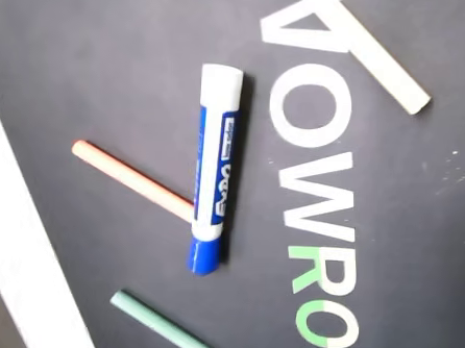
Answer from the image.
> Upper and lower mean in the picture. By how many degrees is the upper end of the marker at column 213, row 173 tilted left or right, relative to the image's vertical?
6 degrees right
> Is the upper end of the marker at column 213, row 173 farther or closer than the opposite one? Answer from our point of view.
closer
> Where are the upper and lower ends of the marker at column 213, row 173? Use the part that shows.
column 224, row 65 and column 201, row 274
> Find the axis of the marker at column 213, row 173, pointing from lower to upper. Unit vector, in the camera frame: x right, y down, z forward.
(0.13, -0.91, -0.40)
